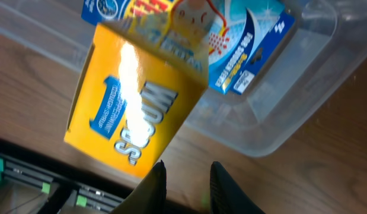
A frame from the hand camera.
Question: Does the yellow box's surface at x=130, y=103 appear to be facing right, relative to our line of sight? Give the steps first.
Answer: Normal (right, down, forward): (-0.16, 0.43, -0.89)
Result: no

